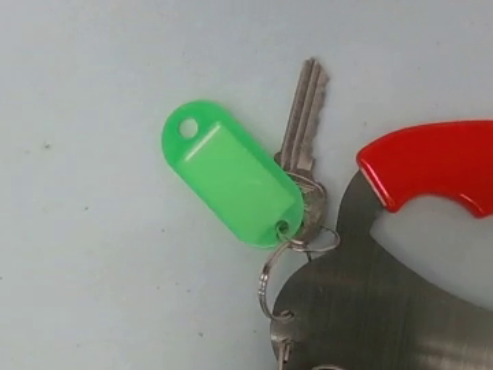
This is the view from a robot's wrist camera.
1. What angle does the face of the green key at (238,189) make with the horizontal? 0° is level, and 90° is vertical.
3°
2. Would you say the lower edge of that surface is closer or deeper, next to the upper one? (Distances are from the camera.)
closer
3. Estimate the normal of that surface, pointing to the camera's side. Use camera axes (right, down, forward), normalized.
(-0.13, -0.21, -0.97)
